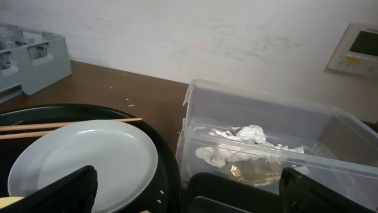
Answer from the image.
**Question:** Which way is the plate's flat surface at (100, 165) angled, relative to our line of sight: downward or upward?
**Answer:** Up

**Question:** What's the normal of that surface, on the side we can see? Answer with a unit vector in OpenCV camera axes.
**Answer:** [0.17, -0.84, -0.51]

